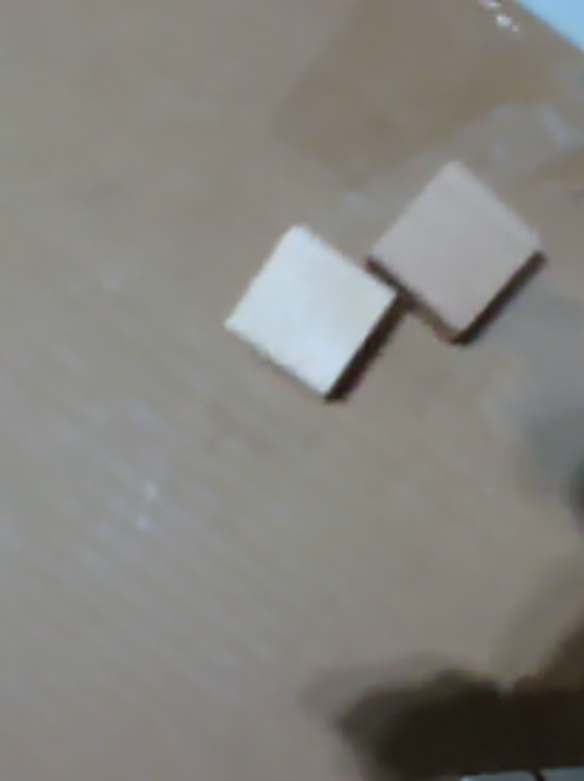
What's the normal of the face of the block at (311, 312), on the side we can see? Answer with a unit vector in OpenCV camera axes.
(-0.03, -0.06, -1.00)
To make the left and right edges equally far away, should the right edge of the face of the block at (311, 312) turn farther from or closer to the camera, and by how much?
Turn it 1 degree farther from the camera
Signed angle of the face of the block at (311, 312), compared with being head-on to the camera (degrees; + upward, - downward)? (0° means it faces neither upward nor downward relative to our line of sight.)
7
